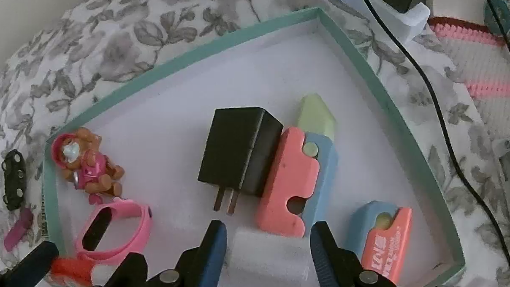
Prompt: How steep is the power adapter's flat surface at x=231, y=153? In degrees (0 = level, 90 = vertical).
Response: 9°.

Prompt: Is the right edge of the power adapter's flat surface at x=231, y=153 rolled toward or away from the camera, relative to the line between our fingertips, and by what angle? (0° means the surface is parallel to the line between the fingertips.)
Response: 14° toward the camera.

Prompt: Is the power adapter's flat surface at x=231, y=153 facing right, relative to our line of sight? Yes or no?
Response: No.

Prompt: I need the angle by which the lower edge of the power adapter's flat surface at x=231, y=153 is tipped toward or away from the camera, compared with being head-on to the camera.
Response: 14° toward the camera.

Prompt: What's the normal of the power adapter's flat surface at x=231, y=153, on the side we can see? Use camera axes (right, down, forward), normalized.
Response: x=-0.28, y=-0.26, z=-0.92

